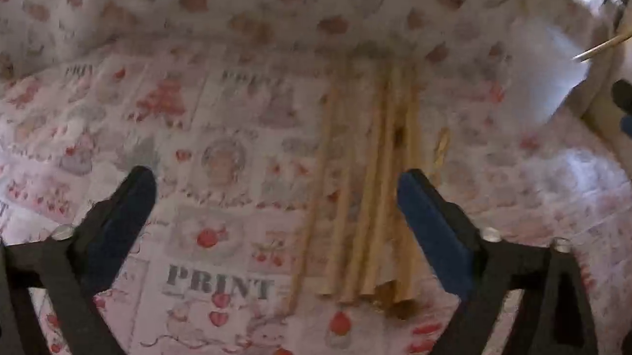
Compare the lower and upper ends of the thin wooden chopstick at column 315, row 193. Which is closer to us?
Lower
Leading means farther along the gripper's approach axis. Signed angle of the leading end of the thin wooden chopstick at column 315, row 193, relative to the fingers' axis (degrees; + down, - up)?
-22
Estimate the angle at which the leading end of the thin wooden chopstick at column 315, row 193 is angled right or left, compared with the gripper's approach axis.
15 deg right
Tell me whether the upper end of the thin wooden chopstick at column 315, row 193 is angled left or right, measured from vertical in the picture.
Right
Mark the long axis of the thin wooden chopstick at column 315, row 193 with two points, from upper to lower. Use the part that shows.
column 336, row 68 and column 288, row 315
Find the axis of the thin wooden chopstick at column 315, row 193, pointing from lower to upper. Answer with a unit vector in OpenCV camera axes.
(0.15, -0.80, 0.58)
